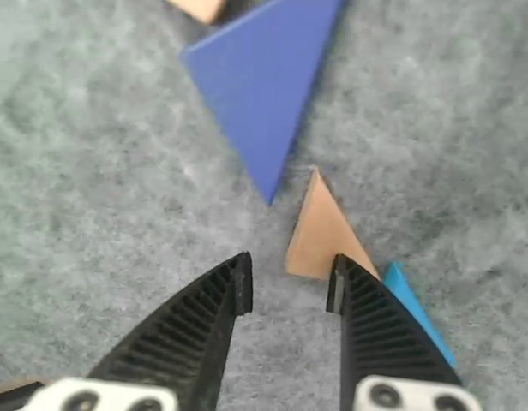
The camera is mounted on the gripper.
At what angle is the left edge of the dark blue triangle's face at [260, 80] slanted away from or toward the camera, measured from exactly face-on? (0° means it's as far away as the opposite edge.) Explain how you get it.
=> Normal (right, down, forward): [0.02, 0.41, -0.91]
Result: 1° toward the camera
